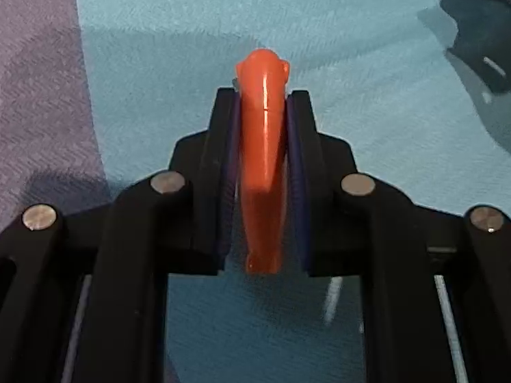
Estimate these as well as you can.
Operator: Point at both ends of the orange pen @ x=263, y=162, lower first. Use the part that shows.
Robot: x=266, y=274 and x=260, y=49
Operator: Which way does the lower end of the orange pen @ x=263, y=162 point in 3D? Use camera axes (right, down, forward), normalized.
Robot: x=0.02, y=1.00, z=-0.09
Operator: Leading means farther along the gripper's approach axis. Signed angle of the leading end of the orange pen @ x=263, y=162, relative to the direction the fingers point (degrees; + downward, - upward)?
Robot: -43
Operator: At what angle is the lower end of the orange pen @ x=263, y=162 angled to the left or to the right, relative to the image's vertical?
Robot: 2 degrees to the right
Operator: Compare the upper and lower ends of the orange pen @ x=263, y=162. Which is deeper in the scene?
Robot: the upper end
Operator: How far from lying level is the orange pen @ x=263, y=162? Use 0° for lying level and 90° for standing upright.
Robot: 5 degrees
